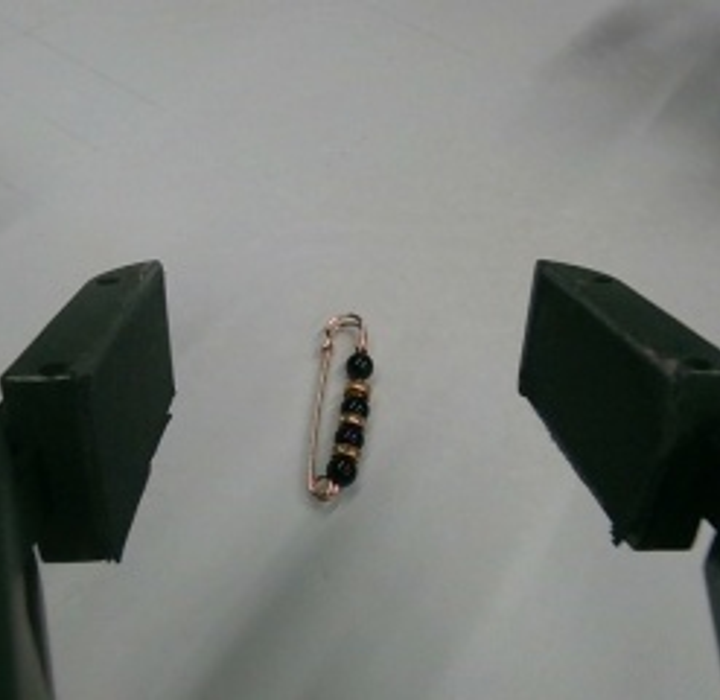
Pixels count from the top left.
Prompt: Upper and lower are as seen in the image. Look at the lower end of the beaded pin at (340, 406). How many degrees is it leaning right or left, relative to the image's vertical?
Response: Left by 6°.

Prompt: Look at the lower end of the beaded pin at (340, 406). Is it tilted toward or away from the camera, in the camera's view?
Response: Toward.

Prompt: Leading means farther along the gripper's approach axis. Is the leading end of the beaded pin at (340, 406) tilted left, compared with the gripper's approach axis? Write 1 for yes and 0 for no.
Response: 0

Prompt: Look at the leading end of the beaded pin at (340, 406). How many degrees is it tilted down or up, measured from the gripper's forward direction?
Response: Up by 35°.

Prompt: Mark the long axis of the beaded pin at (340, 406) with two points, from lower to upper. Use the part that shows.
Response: (329, 501) and (350, 313)

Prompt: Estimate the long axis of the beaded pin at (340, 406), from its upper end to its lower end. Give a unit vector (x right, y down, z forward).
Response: x=-0.07, y=0.79, z=-0.61

